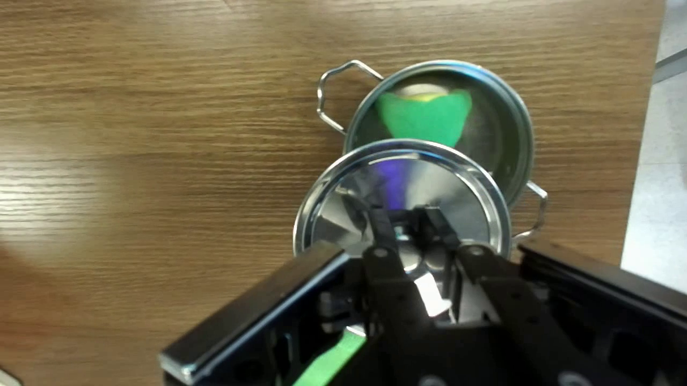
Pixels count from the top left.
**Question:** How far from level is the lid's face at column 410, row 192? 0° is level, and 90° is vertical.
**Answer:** 2 degrees

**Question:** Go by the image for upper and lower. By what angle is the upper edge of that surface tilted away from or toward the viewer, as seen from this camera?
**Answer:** 15 degrees toward

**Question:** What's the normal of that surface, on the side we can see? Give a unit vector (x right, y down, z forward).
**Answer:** (-0.06, 0.26, -0.96)

